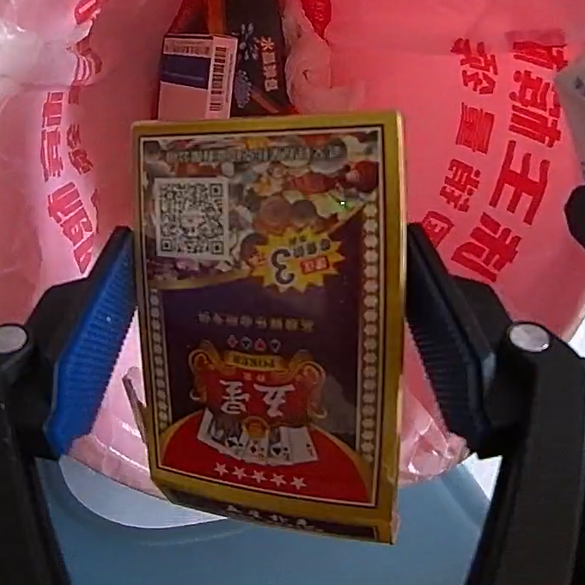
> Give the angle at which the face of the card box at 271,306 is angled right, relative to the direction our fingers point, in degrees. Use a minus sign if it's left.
-19
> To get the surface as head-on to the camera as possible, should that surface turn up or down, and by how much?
turn it 13 degrees up
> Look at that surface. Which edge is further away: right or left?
left
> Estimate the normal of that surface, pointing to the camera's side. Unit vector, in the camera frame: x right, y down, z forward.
(-0.26, 0.19, -0.95)
